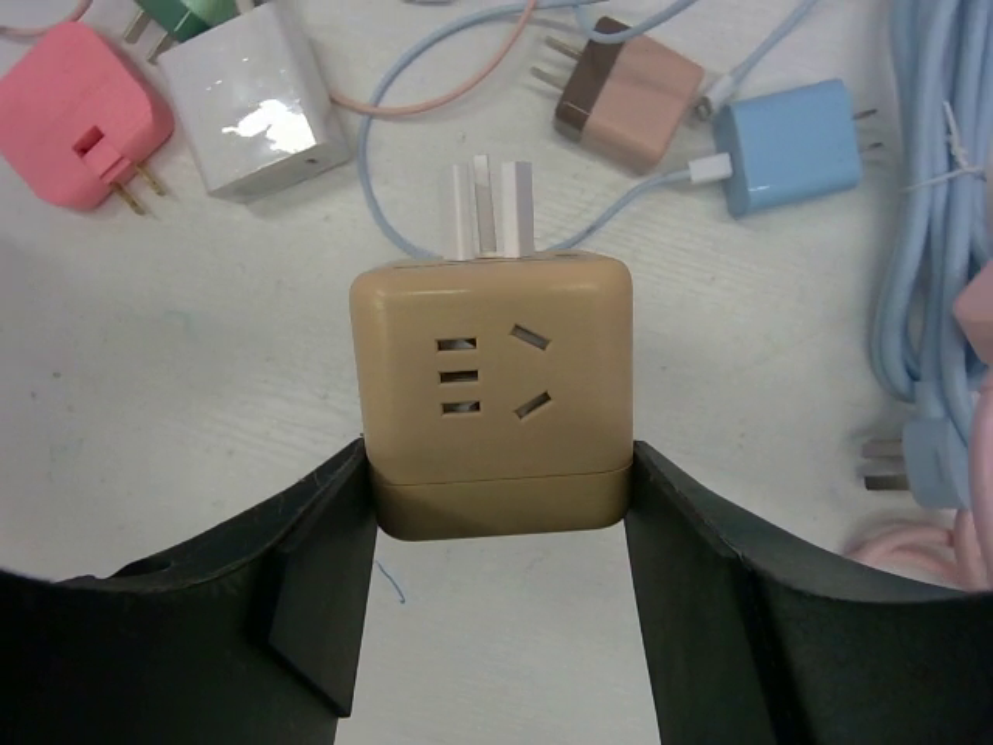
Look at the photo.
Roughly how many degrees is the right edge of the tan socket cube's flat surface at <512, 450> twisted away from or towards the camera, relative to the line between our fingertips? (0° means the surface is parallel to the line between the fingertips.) 3° away from the camera
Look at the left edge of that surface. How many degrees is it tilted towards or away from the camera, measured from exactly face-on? 3° towards the camera
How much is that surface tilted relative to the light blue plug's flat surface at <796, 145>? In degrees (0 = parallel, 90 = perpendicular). 10°
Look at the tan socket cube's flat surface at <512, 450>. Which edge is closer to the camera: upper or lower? the upper edge
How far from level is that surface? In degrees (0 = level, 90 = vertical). 10°
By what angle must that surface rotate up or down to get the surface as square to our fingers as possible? turn it 36° down
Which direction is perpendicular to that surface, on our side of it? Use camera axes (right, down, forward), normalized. [0.03, 0.23, -0.97]
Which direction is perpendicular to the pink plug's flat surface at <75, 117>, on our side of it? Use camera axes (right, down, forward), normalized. [-0.07, 0.11, -0.99]
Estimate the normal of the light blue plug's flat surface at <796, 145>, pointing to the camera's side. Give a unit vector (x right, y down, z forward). [-0.07, 0.09, -0.99]
